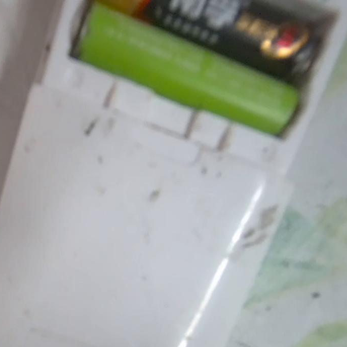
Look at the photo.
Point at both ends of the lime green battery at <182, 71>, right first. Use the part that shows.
<291, 117> and <82, 29>
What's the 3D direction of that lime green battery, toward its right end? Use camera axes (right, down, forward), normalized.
x=0.88, y=0.39, z=0.27
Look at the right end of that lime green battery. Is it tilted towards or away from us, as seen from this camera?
Away
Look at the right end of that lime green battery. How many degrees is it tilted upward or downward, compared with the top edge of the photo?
23° down
